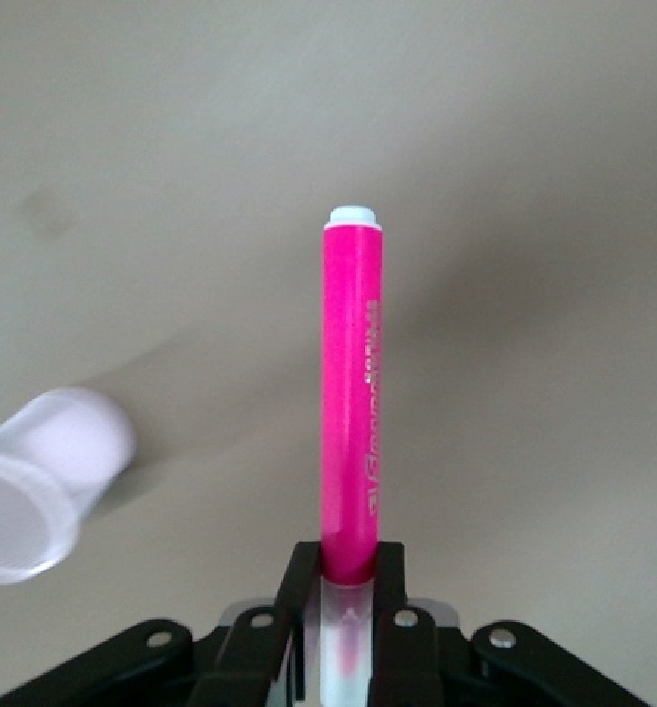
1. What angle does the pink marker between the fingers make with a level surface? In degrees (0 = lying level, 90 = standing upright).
17°
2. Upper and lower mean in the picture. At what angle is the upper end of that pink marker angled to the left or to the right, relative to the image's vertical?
1° right
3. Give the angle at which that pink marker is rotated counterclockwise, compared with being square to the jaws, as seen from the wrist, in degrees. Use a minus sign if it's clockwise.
-2
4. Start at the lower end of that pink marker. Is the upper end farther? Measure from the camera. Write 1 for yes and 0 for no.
0
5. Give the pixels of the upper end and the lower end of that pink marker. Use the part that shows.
353,206 and 350,584
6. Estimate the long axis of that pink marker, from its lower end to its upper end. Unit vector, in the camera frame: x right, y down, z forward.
x=0.01, y=-1.00, z=-0.09
